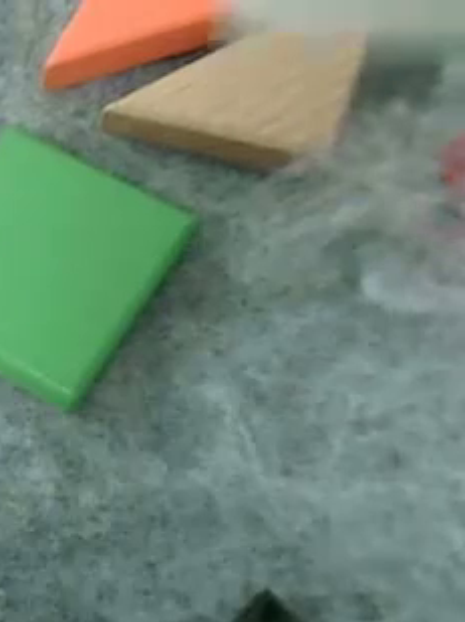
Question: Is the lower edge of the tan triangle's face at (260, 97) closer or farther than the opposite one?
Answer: closer

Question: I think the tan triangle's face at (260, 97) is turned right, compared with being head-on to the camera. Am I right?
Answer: yes

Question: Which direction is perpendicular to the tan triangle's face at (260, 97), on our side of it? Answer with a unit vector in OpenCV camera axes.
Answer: (0.17, -0.32, -0.93)

